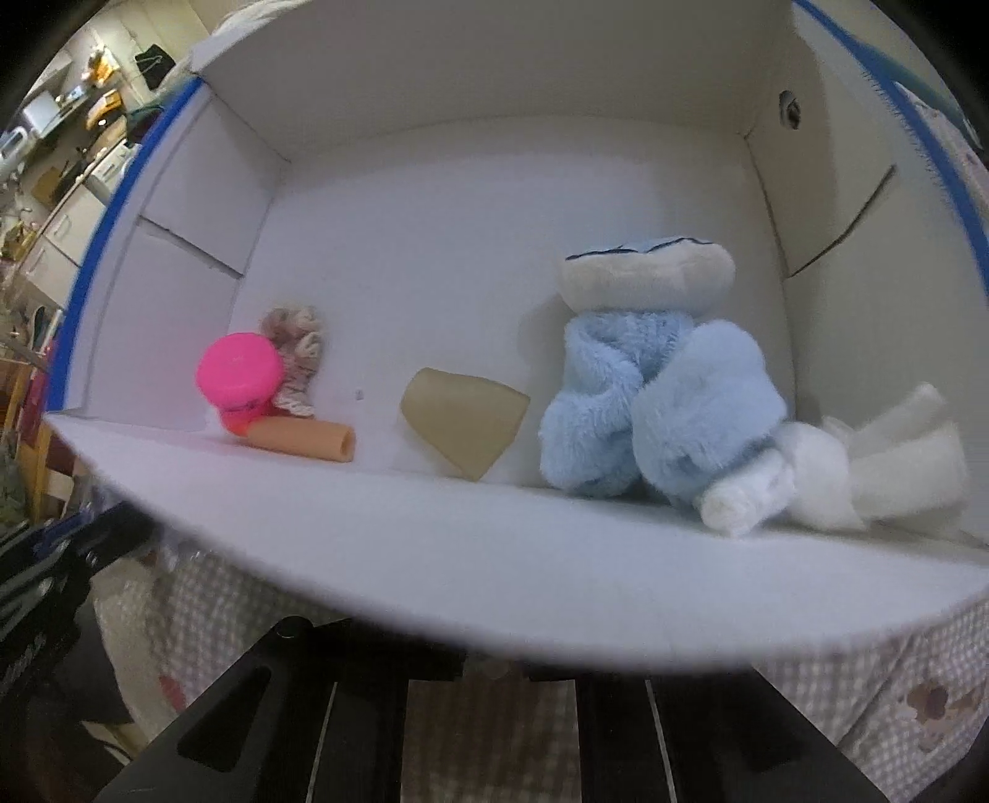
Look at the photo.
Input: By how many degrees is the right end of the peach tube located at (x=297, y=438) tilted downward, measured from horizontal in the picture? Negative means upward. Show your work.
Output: Ends: right (x=355, y=444); left (x=239, y=431)
Result: 6
